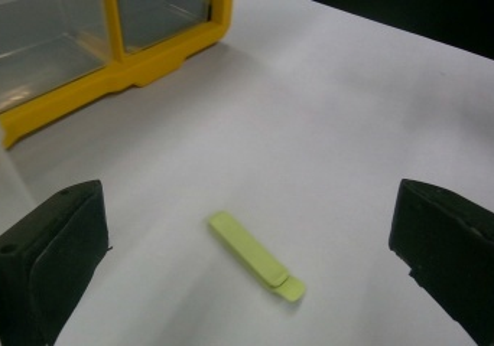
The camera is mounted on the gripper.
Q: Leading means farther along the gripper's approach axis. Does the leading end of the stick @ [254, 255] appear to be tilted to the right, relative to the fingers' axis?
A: No
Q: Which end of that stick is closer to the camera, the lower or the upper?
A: Lower
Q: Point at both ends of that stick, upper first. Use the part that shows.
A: [213, 213] and [298, 300]
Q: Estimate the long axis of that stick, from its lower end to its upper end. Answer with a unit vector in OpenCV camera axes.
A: (-0.68, -0.58, 0.45)
